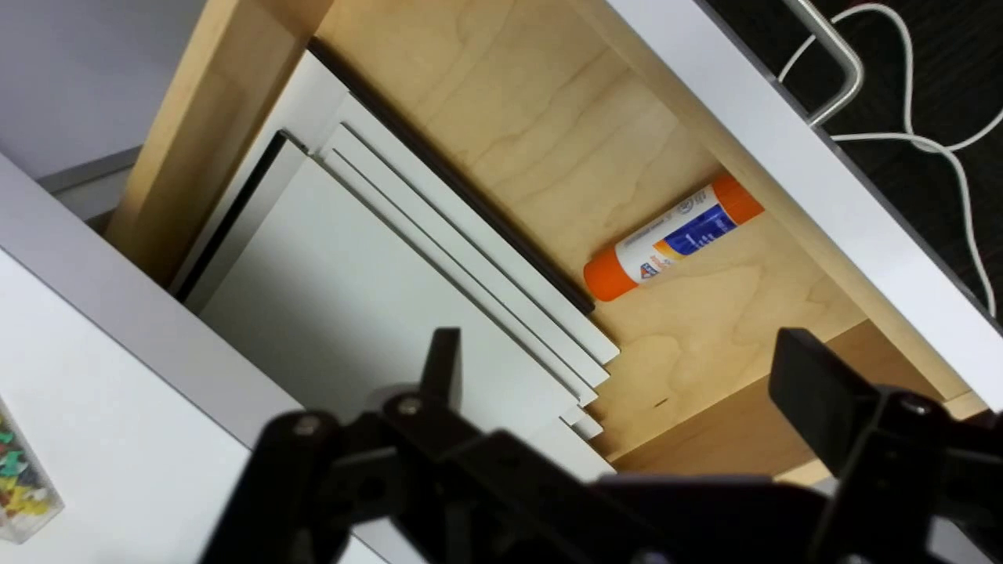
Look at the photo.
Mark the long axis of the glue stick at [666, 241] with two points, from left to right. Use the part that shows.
[589, 289] and [750, 189]
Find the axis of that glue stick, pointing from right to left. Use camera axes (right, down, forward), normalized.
[-0.65, 0.47, 0.60]
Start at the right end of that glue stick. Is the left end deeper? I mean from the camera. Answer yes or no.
Yes.
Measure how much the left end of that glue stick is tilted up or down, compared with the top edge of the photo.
32 deg down.
